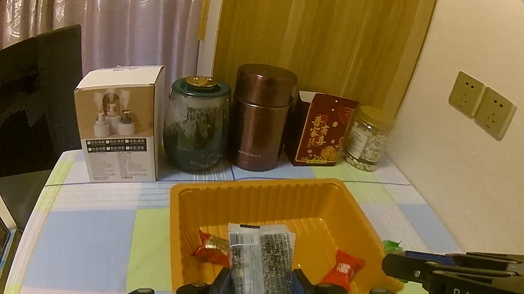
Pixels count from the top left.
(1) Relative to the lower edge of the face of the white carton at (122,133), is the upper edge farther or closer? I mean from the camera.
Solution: Closer.
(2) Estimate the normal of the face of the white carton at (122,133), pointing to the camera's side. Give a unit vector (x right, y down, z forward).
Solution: x=0.21, y=0.51, z=-0.83
